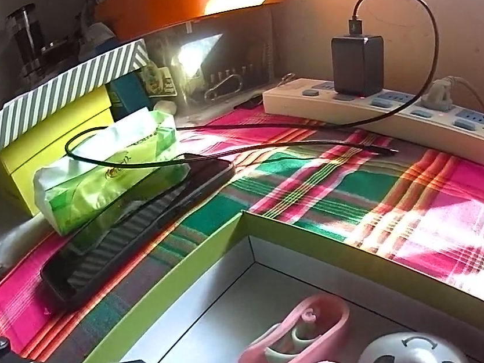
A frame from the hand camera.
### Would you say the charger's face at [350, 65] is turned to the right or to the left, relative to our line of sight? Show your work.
Normal (right, down, forward): [-0.64, 0.52, -0.57]
Result: left

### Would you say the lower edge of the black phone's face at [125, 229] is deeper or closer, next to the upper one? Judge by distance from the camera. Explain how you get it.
Normal (right, down, forward): [-0.24, -0.85, -0.46]
Result: closer

